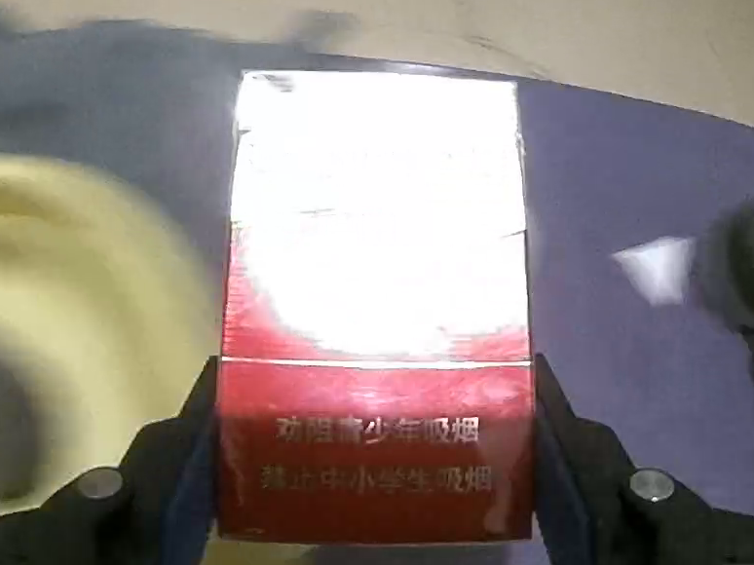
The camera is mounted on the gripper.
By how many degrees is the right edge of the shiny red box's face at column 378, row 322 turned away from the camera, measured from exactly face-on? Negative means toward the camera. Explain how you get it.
Normal (right, down, forward): (0.04, -0.14, -0.99)
Result: 2
